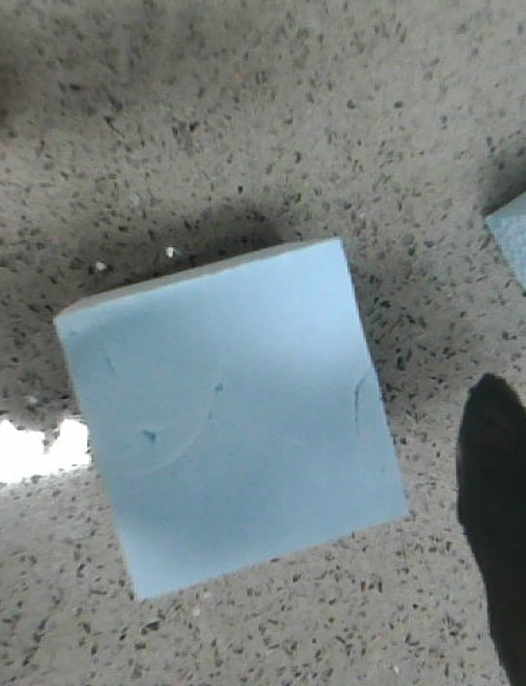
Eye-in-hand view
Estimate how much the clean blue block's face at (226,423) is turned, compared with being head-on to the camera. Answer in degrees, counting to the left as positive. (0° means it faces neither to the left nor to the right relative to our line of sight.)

-7

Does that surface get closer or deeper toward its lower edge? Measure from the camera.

deeper

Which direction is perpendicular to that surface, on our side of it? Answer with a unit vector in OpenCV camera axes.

[0.17, 0.09, -0.98]

